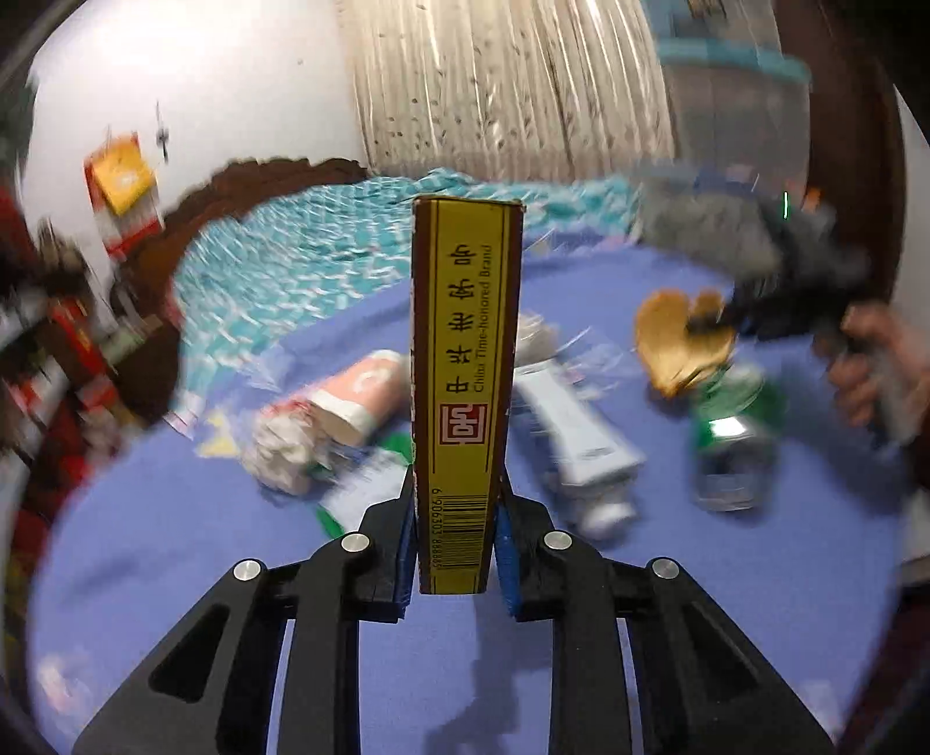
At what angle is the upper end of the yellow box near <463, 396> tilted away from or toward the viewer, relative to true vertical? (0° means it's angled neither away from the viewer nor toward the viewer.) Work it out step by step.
Ends: upper <467, 195>; lower <456, 596>
Axis, lower to upper (right, down, forward): (0.03, -0.93, -0.37)
Up: (-0.14, -0.81, -0.57)
Result: Away by 12°
